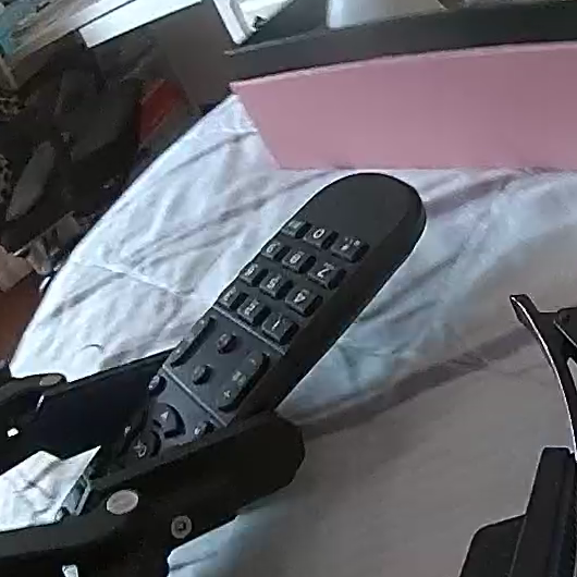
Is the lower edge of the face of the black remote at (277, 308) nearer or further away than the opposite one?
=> nearer
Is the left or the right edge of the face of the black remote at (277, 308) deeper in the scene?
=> left
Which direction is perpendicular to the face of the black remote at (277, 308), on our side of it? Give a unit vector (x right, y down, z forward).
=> (-0.53, -0.62, -0.57)
